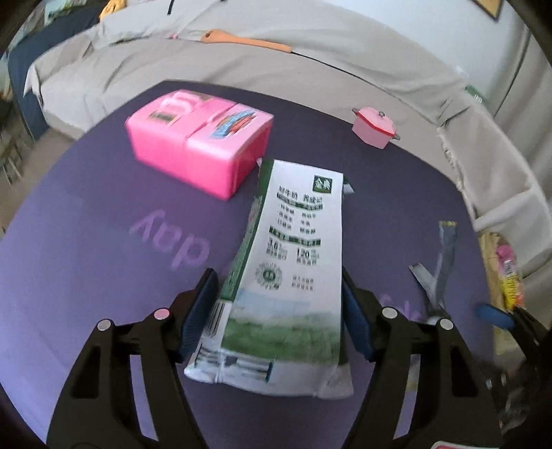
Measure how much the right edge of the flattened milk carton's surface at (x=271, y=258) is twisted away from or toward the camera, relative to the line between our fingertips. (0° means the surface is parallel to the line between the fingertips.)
3 degrees away.
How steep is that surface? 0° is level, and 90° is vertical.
8 degrees.
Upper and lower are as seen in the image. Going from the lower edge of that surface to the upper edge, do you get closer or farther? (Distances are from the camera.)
Farther.
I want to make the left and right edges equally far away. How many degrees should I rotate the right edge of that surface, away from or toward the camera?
Turn it 4 degrees toward the camera.
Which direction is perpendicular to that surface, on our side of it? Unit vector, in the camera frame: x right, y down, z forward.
x=0.08, y=-0.58, z=-0.81
